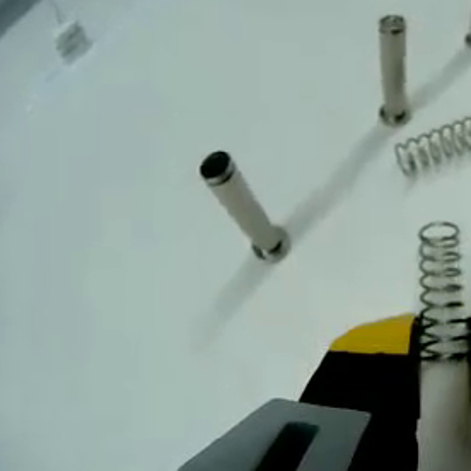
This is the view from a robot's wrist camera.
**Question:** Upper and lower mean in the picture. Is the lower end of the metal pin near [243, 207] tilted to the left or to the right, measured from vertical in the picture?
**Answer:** right

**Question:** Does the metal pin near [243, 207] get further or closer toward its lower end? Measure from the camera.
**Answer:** further

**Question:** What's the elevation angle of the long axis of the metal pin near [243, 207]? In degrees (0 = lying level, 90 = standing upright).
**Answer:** 89°

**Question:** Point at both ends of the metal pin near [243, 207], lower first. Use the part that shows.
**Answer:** [281, 257] and [208, 155]

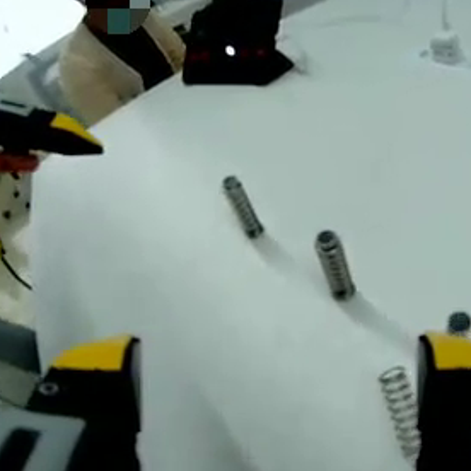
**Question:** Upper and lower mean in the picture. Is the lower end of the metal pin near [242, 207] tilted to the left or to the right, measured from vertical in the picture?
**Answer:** right

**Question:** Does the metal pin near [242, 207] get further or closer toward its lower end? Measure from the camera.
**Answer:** further

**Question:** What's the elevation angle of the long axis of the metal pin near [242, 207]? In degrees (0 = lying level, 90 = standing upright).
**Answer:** 89°

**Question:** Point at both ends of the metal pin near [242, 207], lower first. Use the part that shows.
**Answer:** [257, 237] and [227, 176]

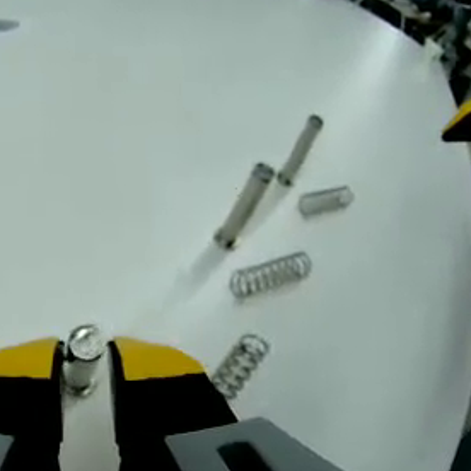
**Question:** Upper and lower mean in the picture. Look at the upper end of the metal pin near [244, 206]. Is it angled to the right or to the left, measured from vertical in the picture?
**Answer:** right

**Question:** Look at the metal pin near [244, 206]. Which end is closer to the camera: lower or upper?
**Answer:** upper

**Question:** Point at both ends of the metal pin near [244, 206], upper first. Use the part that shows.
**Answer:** [267, 165] and [220, 246]

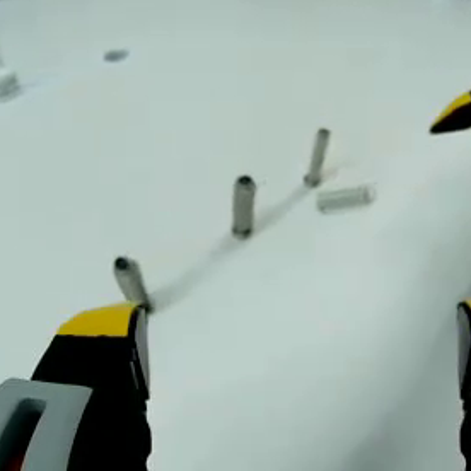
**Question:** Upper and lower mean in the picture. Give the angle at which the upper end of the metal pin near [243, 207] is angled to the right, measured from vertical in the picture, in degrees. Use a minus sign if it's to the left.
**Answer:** 4

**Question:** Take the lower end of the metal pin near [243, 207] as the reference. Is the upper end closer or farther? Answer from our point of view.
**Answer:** closer

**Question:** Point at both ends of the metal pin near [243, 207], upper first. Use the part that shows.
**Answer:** [246, 176] and [241, 238]

